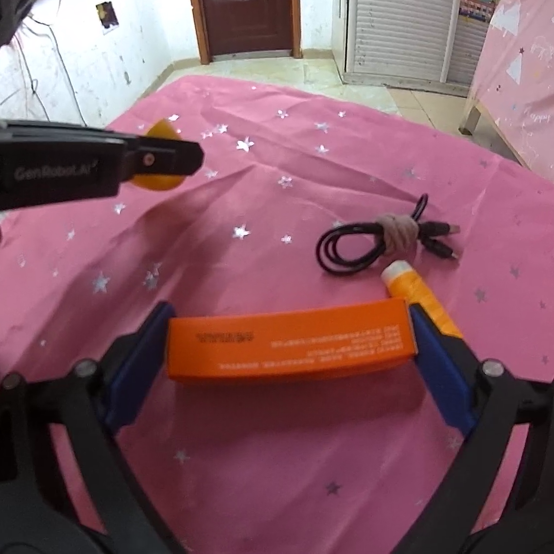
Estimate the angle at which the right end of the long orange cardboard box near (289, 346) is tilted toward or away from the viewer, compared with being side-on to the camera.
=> 0°
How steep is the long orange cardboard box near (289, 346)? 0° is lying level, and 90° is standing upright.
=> 0°
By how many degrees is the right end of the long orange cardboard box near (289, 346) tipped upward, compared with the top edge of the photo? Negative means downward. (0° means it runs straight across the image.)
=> 6
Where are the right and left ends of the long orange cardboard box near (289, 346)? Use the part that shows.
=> (412, 326) and (165, 352)
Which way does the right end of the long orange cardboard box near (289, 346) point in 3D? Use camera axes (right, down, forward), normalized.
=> (0.99, -0.10, -0.02)
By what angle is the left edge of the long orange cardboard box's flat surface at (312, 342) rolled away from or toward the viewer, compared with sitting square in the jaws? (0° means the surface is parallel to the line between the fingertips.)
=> 3° away
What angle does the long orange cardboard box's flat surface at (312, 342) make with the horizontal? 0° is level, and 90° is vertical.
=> 5°
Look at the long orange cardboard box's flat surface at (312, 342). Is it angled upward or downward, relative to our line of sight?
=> Up
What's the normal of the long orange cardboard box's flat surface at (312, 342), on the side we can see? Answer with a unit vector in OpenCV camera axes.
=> (-0.08, -0.41, -0.91)
